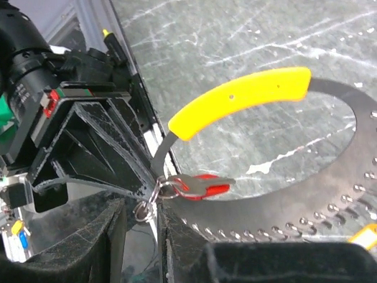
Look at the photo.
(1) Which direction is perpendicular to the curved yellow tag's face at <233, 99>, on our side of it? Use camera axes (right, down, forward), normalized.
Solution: x=-0.13, y=0.27, z=-0.95
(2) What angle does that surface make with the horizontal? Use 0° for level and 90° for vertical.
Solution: 29°.
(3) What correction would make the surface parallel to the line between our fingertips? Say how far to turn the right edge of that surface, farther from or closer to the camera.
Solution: Turn it 14° farther from the camera.
